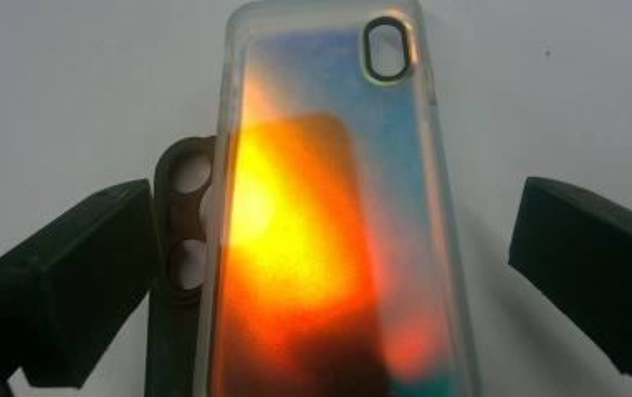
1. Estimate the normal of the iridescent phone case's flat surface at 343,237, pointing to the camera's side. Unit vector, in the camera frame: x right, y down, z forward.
(-0.13, -0.34, -0.93)
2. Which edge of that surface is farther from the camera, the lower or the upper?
the upper edge
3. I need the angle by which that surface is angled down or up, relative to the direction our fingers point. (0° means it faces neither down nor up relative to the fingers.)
up by 38°
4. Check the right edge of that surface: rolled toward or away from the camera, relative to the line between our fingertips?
toward the camera
